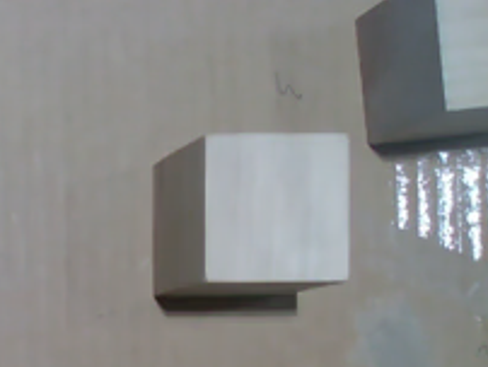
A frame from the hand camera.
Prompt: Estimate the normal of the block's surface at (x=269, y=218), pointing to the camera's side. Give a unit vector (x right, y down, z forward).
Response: [0.40, -0.18, -0.90]

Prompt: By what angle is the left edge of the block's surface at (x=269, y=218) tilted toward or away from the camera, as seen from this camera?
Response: Toward the camera by 25 degrees

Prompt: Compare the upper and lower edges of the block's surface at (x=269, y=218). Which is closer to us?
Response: The lower edge

